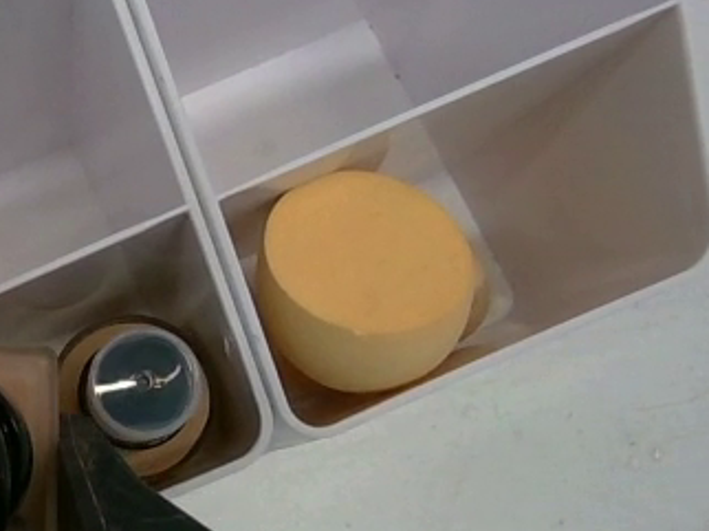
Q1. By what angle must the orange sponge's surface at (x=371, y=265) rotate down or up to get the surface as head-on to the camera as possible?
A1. Turn it 24 deg down

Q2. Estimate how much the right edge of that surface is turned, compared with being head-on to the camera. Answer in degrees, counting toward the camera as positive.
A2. -22

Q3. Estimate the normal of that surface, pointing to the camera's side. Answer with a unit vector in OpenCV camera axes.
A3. (0.33, -0.38, -0.87)

